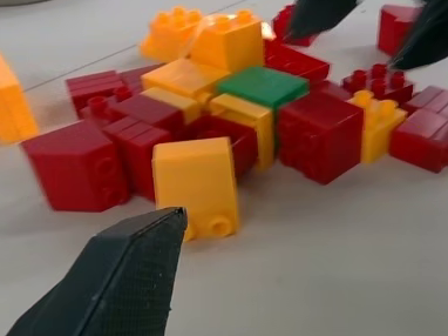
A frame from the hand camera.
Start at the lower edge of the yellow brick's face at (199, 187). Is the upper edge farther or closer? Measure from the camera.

Closer.

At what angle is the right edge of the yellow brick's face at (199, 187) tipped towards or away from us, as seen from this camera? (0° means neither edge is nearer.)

Away by 1 degree.

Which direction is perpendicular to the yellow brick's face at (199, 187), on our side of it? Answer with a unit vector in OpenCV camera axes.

[0.06, 0.34, -0.94]

